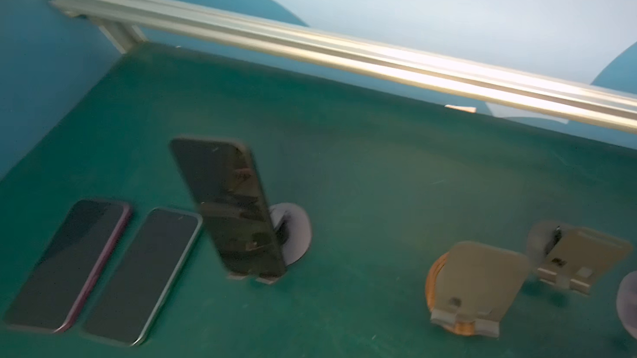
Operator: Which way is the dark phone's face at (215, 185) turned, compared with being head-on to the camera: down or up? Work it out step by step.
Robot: Normal (right, down, forward): [-0.27, 0.50, -0.82]
Result: Down
